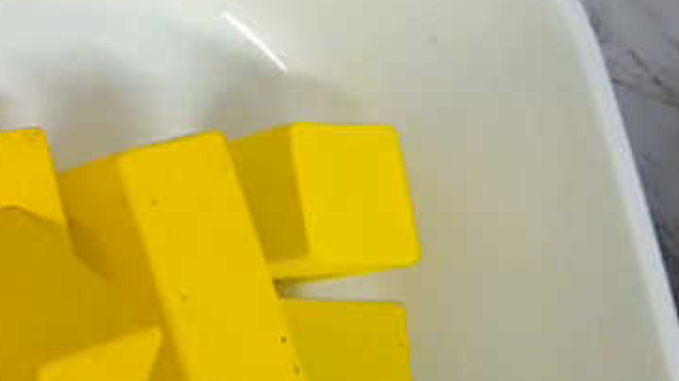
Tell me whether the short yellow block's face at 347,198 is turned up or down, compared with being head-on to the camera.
up

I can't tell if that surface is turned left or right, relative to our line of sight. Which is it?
right

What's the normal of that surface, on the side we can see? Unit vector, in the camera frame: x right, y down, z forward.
x=0.64, y=-0.17, z=-0.75

